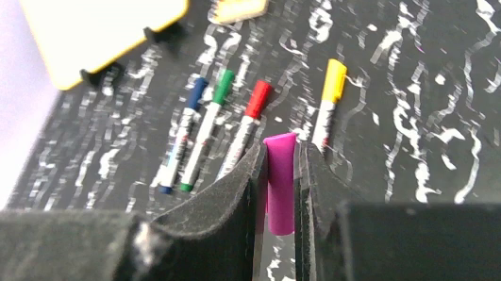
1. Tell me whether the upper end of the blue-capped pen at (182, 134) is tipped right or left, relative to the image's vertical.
Right.
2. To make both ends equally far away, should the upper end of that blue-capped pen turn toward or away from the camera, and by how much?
Turn it toward the camera by 13 deg.
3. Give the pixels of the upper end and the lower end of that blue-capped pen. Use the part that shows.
(201, 77) and (163, 193)
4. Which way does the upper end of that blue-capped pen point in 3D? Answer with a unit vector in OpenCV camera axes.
(0.24, -0.94, 0.24)
